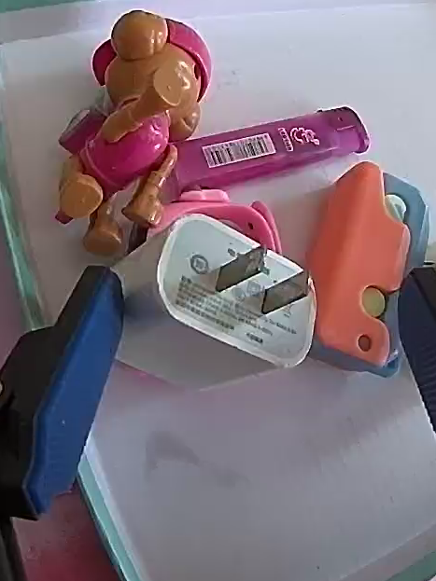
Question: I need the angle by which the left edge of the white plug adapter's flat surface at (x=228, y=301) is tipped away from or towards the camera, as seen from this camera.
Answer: 23 deg towards

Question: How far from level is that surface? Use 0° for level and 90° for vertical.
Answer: 7 deg

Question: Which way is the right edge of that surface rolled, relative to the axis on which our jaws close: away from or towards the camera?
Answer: away

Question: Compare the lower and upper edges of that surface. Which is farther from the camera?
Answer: upper

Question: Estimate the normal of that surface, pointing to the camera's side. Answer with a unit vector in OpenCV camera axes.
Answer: x=0.36, y=-0.29, z=-0.89

